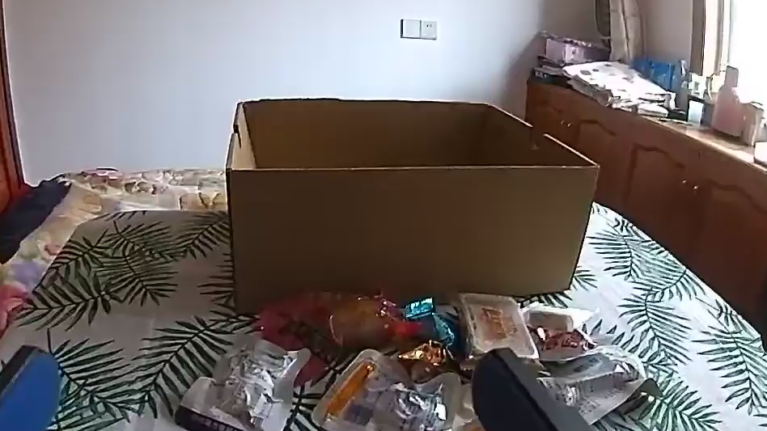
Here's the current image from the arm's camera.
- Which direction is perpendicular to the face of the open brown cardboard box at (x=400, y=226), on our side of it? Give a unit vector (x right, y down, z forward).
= (0.24, 0.45, -0.86)
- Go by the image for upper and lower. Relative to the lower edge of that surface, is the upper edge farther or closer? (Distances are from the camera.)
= closer
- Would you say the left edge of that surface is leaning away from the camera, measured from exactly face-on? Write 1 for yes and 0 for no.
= 0
